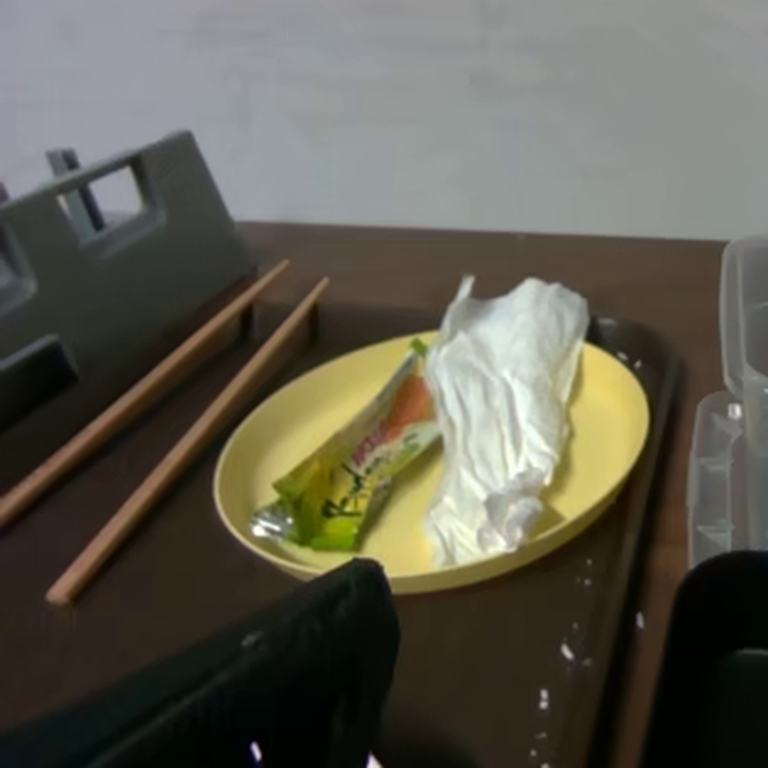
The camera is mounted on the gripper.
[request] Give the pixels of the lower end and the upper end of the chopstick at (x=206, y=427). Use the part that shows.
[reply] (x=52, y=602) and (x=330, y=282)
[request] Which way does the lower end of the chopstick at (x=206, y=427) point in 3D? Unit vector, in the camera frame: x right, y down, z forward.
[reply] (-0.31, 0.58, -0.75)
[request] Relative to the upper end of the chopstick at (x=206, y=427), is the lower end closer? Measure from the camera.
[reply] yes
